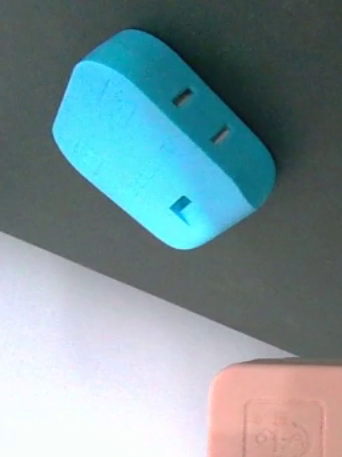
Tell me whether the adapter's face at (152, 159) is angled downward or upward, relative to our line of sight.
downward
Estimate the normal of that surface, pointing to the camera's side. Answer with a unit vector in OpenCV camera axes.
x=-0.58, y=0.71, z=-0.41
